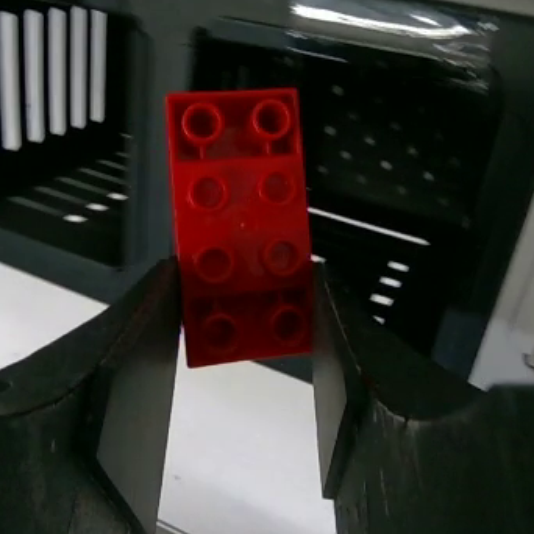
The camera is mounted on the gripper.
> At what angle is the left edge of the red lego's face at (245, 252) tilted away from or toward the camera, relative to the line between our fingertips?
Toward the camera by 7 degrees
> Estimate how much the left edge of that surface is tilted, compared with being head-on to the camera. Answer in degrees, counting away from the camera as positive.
-4
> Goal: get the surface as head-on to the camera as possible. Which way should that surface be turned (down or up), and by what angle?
Turn it up by 4 degrees
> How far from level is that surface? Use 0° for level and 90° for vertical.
35 degrees
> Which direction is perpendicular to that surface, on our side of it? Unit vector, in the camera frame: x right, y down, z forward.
[0.10, 0.10, -0.99]
